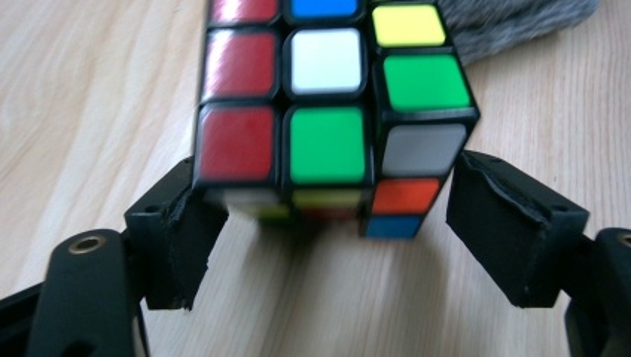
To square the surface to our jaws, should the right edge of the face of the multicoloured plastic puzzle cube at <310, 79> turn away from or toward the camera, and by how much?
Turn it 2 deg away from the camera.
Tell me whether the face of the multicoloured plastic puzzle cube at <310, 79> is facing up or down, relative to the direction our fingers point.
Up.
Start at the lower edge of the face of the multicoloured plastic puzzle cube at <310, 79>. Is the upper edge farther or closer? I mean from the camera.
Farther.
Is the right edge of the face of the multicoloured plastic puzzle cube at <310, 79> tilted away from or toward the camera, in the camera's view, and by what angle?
4 deg toward the camera.
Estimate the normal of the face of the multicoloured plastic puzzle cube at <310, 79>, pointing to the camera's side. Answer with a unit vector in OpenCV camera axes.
x=-0.04, y=-0.27, z=-0.96
